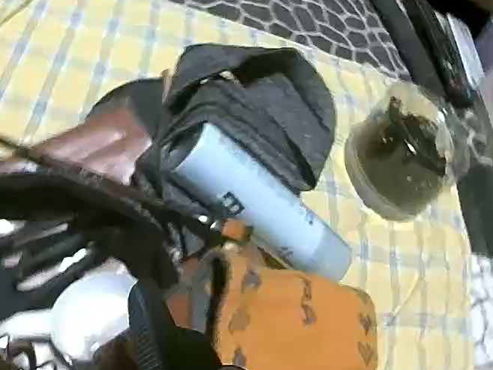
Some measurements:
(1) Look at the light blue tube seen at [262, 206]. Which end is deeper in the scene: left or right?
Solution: the right end
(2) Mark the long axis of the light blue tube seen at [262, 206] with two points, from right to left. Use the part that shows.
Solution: [341, 278] and [180, 137]
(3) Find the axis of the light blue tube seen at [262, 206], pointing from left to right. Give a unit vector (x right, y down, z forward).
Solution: x=0.70, y=0.59, z=0.39
